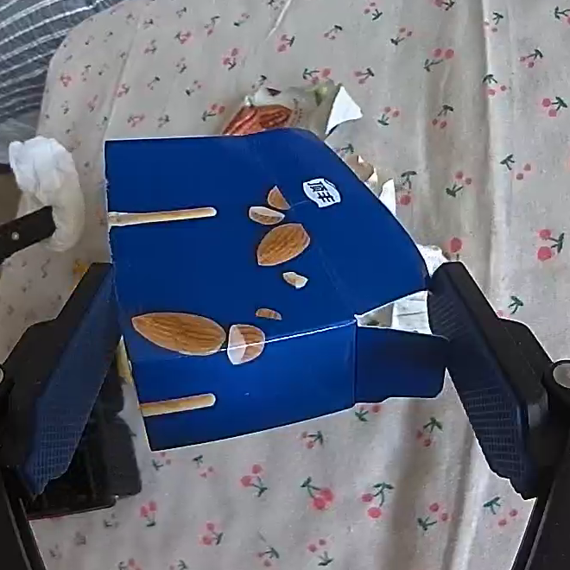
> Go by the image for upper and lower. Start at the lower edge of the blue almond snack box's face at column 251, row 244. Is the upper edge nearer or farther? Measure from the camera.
Farther.
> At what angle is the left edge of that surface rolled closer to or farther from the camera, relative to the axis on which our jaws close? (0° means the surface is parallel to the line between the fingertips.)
3° closer to the camera.
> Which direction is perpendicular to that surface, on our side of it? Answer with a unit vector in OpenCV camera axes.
(0.05, -0.71, -0.71)
